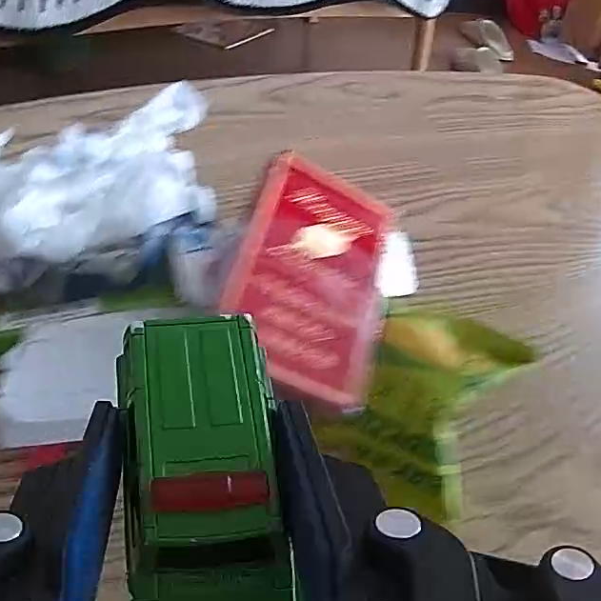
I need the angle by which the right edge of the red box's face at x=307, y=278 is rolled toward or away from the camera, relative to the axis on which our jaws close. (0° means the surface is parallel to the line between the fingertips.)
10° away from the camera

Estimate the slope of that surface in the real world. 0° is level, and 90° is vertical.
21°

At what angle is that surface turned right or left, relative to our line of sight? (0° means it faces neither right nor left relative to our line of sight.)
24° right

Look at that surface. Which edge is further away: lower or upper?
the upper edge

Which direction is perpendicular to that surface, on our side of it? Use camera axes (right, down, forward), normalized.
[0.35, -0.41, -0.84]

